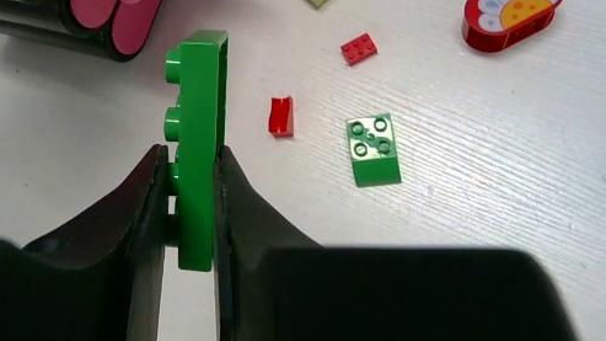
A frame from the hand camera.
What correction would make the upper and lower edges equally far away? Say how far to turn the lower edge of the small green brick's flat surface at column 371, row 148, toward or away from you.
Turn it away from me by 6 deg.
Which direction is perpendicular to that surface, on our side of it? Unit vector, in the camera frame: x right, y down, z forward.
(-0.24, -0.06, -0.97)
